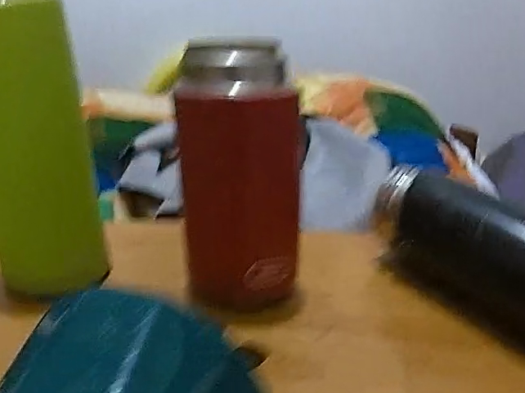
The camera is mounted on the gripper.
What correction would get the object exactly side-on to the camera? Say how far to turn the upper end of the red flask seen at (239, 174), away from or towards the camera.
Turn it away from the camera by 15°.
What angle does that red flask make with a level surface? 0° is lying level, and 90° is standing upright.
87°.
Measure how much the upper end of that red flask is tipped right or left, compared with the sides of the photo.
Left by 2°.
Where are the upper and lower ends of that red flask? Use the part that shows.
(231, 40) and (239, 309)
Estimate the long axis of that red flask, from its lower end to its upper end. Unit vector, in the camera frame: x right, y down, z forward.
(0.02, -0.96, -0.28)
